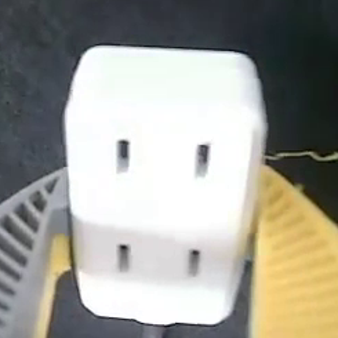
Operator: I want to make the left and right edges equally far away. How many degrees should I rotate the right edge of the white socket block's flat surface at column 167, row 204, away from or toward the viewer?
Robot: Turn it 7° away from the viewer.
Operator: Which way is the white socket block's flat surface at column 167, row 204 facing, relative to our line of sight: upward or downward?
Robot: Down.
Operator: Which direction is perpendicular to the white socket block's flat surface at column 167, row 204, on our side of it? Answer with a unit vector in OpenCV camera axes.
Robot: [-0.10, 0.57, -0.82]
